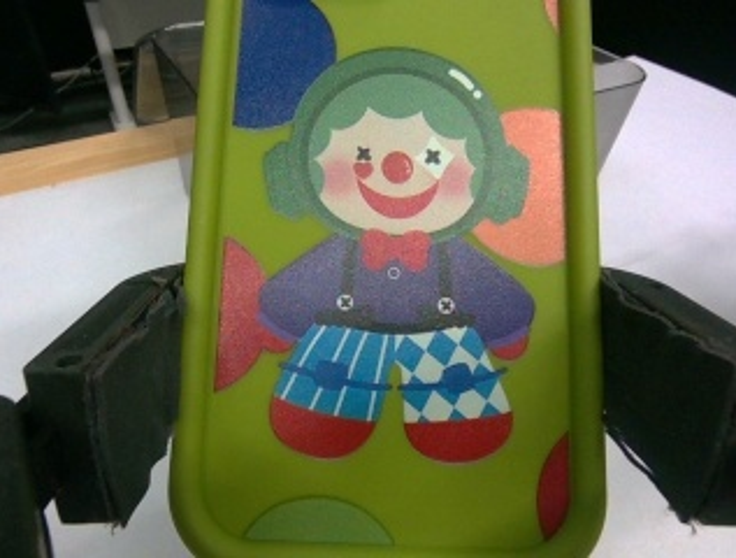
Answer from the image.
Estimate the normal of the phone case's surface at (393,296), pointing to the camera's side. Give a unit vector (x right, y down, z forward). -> [0.05, -0.10, -0.99]
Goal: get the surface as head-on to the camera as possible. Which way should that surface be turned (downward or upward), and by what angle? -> Turn it 4 deg downward
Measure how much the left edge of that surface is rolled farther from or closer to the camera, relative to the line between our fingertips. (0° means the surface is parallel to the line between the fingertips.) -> 0 deg
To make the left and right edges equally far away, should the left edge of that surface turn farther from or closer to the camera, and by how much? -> Turn it 6 deg farther from the camera
